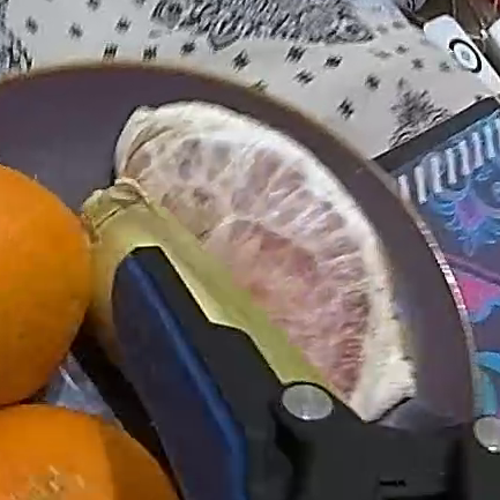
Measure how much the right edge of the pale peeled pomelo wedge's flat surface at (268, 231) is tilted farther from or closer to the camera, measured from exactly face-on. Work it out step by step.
Normal (right, down, forward): (0.10, -0.21, -0.97)
Result: Farther by 7 degrees.
